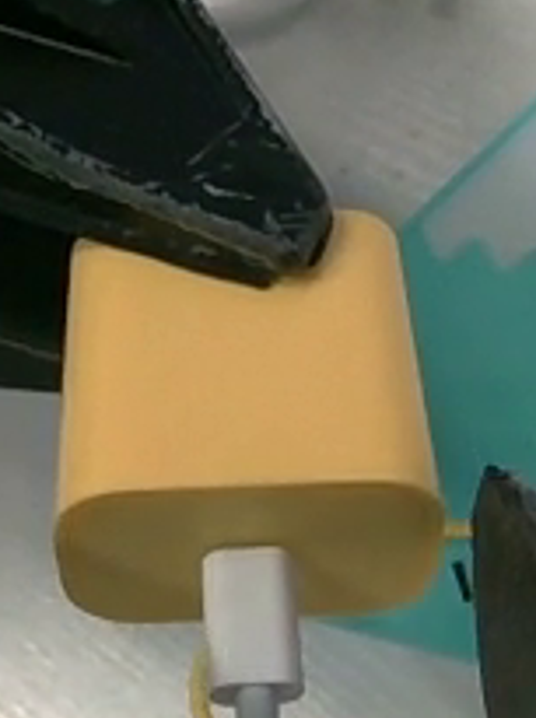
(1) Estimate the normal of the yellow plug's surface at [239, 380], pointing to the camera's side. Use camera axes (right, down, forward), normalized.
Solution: (0.00, -0.63, -0.77)
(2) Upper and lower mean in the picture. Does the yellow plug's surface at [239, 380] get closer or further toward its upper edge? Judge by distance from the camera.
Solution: further
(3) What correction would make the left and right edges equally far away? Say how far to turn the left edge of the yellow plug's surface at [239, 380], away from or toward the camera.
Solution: turn it 1 deg toward the camera
